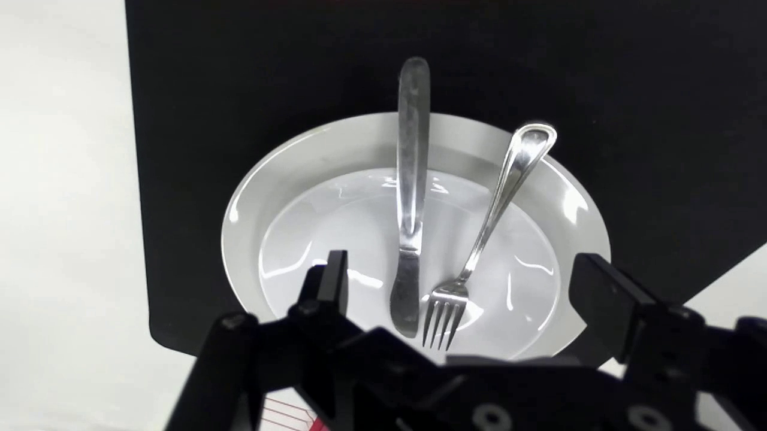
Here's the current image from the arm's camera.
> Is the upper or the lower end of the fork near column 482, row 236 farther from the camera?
lower
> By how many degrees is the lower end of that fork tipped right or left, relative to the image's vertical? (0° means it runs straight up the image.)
left by 27 degrees
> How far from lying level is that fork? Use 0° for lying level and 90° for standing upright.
5 degrees
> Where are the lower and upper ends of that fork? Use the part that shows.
column 426, row 347 and column 541, row 121
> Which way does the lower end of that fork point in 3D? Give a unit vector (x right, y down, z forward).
[-0.18, 0.69, 0.70]
